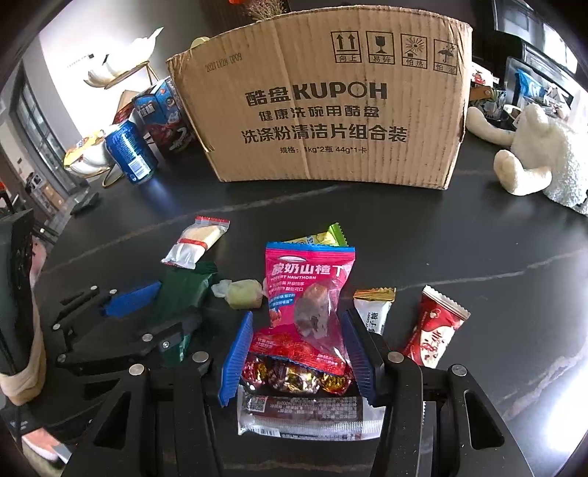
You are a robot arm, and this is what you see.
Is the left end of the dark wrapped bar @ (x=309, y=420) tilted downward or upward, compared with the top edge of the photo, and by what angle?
Up by 3 degrees.

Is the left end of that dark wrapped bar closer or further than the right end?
Further.

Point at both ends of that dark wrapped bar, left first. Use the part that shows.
(x=234, y=410) and (x=384, y=418)

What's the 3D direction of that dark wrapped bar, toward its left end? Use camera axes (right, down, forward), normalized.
x=-0.97, y=0.09, z=0.22

